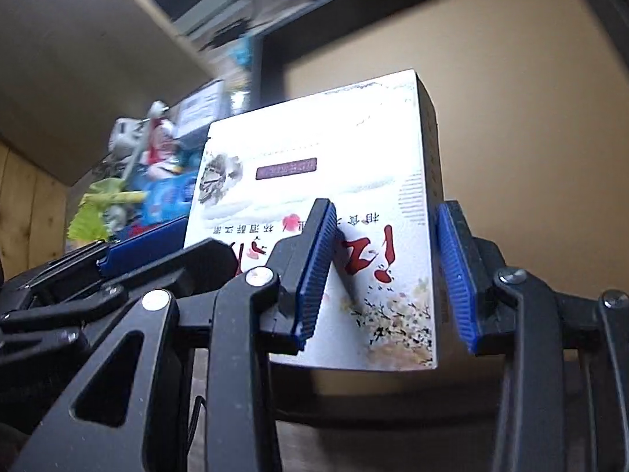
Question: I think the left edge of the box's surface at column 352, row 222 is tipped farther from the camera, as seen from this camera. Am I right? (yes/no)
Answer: Yes

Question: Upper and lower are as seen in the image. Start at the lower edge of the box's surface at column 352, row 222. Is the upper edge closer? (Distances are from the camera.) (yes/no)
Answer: No

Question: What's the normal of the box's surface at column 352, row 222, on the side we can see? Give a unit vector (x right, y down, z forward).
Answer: x=-0.50, y=-0.22, z=-0.84

